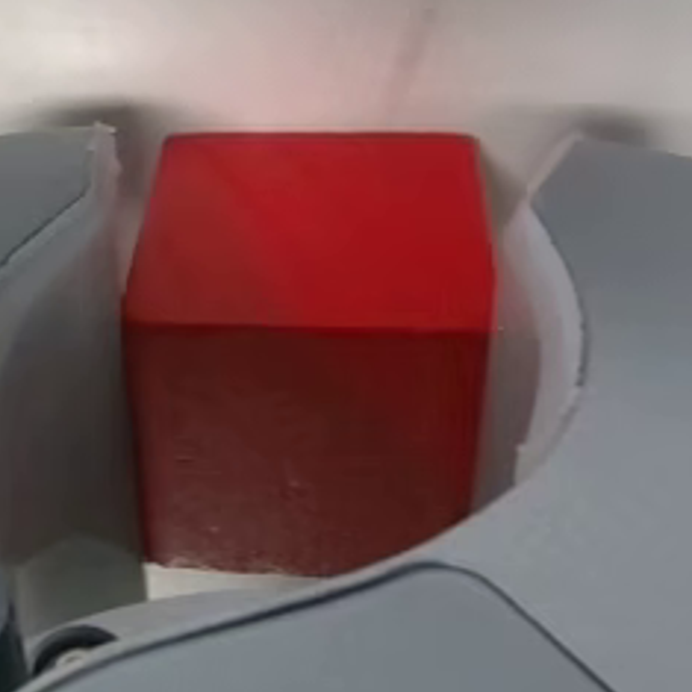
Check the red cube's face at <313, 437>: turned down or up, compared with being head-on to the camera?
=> down
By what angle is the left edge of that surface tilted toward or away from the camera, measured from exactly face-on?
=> 2° away
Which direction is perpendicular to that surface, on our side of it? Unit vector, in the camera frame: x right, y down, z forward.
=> x=0.00, y=0.55, z=-0.84
